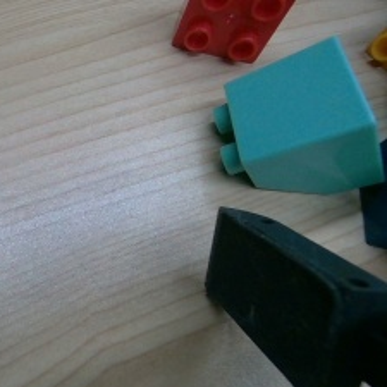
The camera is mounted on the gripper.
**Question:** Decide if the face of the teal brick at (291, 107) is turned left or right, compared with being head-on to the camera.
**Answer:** left

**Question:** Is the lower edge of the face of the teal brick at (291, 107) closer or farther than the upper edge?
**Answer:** closer

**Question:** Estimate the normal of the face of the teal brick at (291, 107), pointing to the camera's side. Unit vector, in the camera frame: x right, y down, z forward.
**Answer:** (-0.36, -0.38, -0.85)

